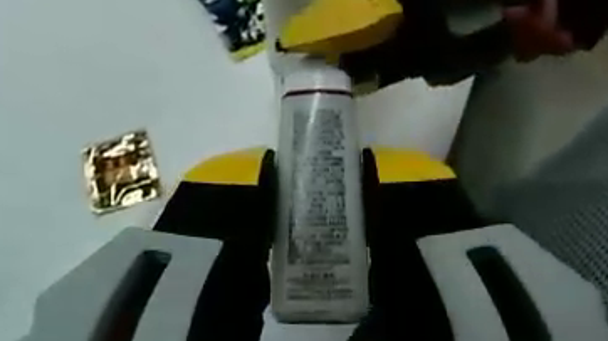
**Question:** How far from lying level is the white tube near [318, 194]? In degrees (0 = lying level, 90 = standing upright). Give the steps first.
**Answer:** Ends: upper [320, 63]; lower [316, 322]
Axis, lower to upper (right, down, forward): [0.03, -0.94, 0.34]
Up: [0.00, -0.37, -0.93]
Result: 2°

